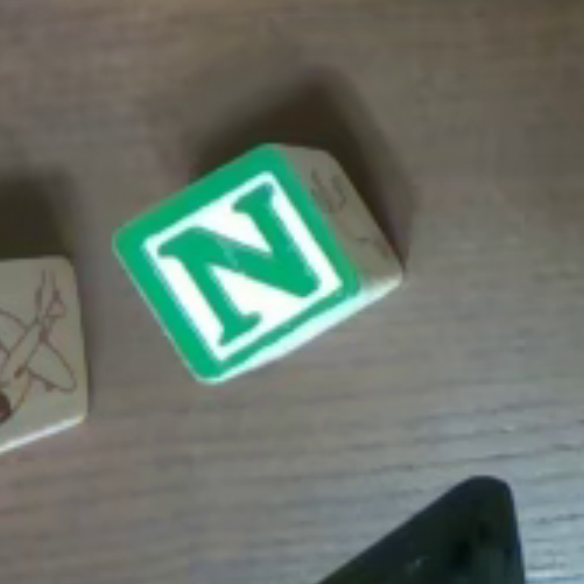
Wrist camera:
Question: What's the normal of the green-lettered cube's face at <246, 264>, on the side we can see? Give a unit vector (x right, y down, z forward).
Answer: x=-0.29, y=0.07, z=-0.95

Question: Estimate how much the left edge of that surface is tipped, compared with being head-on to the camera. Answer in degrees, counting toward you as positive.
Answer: -19

